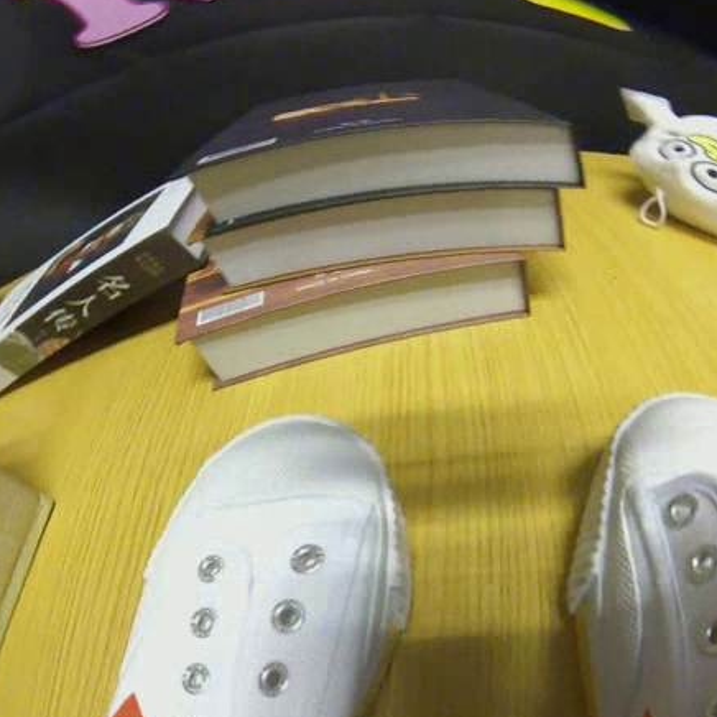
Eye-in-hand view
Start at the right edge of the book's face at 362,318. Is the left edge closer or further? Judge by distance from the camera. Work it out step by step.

Normal (right, down, forward): x=0.12, y=0.54, z=-0.83
Result: Closer

